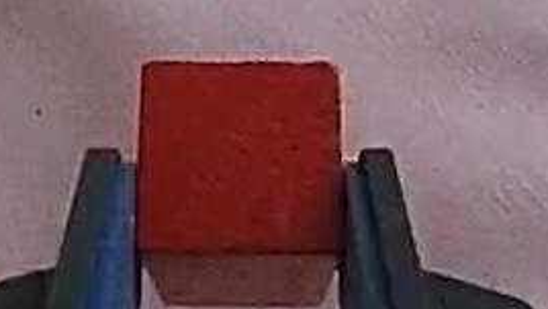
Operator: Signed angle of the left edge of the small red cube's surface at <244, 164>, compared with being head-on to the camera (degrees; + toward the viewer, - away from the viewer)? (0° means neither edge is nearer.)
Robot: -1
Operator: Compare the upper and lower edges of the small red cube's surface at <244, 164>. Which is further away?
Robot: The upper edge
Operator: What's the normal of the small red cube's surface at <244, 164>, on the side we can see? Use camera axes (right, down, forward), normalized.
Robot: x=0.00, y=-0.34, z=-0.94
